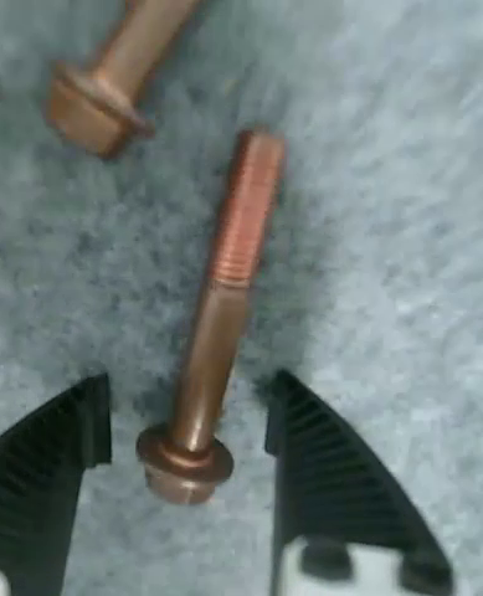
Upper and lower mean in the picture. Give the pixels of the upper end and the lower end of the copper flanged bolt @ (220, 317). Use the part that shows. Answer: (266, 132) and (174, 502)
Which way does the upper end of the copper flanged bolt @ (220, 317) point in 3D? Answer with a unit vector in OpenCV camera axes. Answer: x=0.24, y=-0.94, z=-0.25
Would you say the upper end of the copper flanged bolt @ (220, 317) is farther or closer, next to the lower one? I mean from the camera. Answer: Closer.
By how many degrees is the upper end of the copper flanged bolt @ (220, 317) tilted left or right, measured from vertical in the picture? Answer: 14 degrees right.
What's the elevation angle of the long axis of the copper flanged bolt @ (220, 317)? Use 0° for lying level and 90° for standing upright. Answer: 5 degrees.
